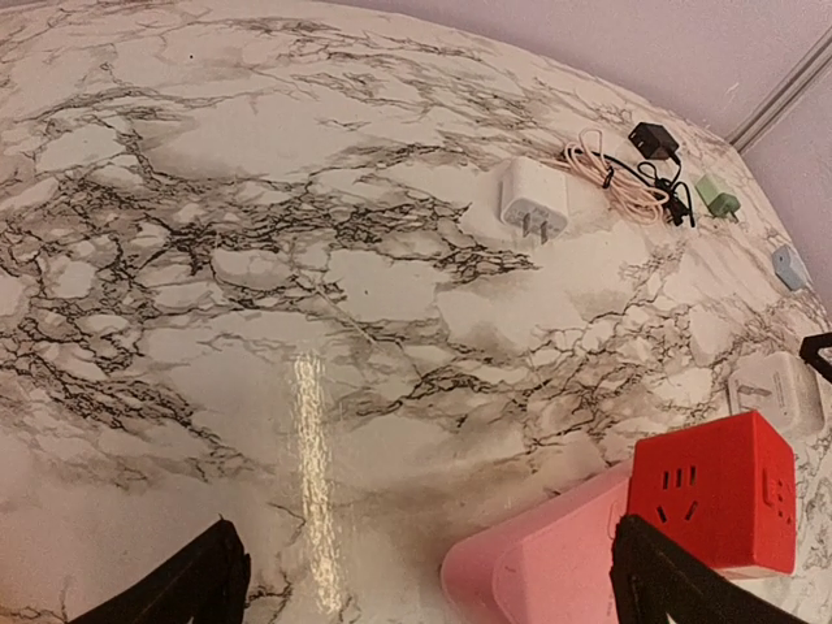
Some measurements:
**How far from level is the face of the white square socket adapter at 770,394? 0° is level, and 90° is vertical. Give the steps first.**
Normal (right, down, forward): (-0.89, -0.42, -0.16)
Up: (0.31, -0.47, -0.82)
Result: 87 deg

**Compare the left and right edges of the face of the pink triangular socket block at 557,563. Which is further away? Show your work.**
Normal (right, down, forward): (0.47, -0.37, -0.80)
Result: Right

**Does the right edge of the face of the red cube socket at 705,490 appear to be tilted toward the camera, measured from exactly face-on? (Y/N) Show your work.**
Normal (right, down, forward): (-0.82, -0.49, -0.31)
Result: Y

